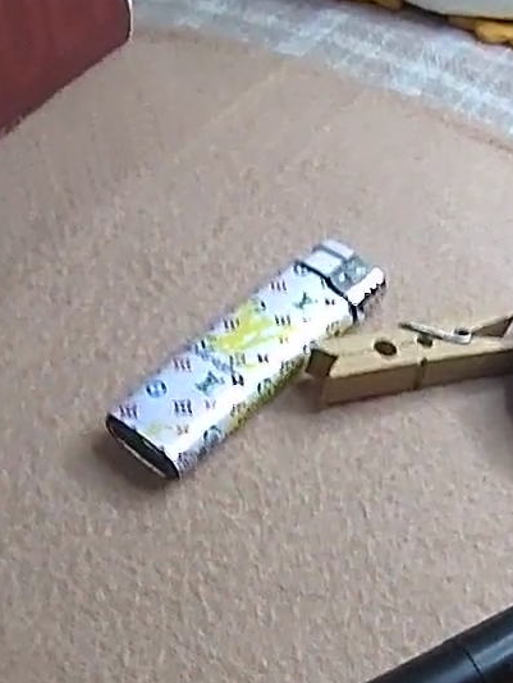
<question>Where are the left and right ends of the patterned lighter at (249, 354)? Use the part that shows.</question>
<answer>(135, 460) and (366, 253)</answer>
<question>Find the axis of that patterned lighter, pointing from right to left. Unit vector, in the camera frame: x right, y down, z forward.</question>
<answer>(-0.62, 0.57, -0.53)</answer>
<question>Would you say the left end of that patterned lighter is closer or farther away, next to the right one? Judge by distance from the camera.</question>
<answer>Closer</answer>
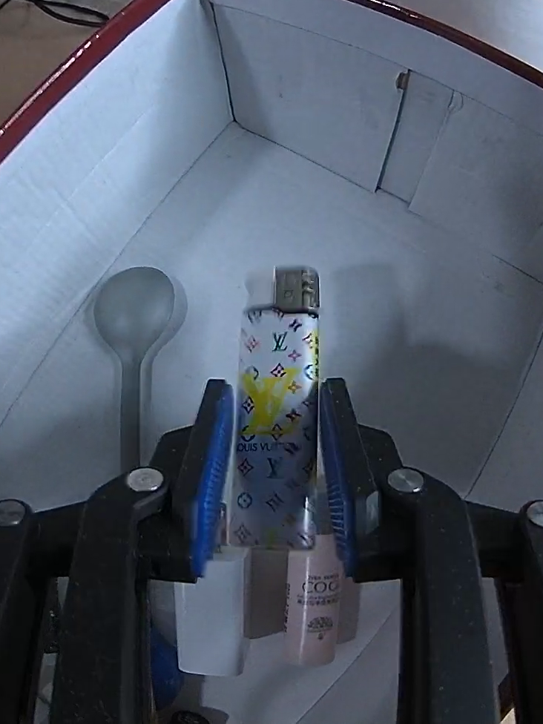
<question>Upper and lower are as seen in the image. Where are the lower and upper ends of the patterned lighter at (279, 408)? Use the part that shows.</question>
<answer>(265, 548) and (291, 266)</answer>
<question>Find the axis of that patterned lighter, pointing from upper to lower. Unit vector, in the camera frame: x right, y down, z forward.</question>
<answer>(-0.09, 0.98, -0.18)</answer>
